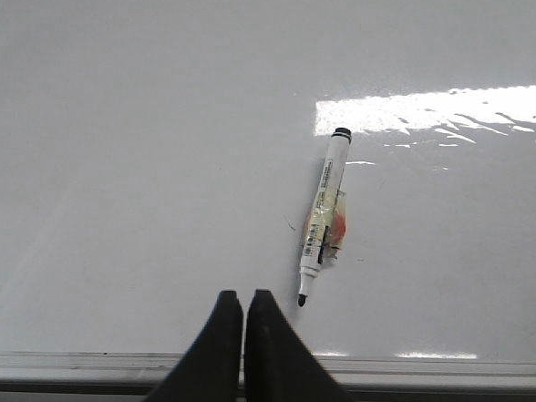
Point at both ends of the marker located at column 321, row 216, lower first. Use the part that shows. column 299, row 305 and column 343, row 127
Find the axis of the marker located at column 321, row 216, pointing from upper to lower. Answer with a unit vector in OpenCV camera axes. [-0.27, 0.83, -0.49]
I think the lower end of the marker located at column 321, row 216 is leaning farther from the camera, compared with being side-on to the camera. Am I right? Nope.
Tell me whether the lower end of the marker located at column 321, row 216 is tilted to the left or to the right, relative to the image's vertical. Left.
